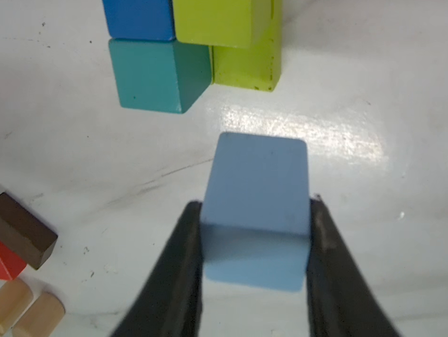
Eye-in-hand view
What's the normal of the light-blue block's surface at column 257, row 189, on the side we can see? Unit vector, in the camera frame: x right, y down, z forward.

x=-0.03, y=-0.61, z=-0.79

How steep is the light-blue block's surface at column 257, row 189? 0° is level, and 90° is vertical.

79°

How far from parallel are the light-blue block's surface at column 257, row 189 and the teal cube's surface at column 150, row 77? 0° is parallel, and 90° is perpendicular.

79°

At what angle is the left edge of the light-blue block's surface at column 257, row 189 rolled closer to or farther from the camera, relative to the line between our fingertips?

closer to the camera by 1°

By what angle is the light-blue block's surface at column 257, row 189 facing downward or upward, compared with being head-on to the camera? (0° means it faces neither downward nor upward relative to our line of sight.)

upward by 35°

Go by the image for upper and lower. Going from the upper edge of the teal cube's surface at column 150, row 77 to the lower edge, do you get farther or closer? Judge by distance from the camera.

farther

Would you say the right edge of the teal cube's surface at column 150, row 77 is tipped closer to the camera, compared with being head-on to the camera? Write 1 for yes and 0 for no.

1

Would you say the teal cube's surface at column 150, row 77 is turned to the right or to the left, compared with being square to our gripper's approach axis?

to the left

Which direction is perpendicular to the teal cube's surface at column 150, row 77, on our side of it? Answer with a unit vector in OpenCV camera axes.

x=-0.35, y=0.62, z=-0.71

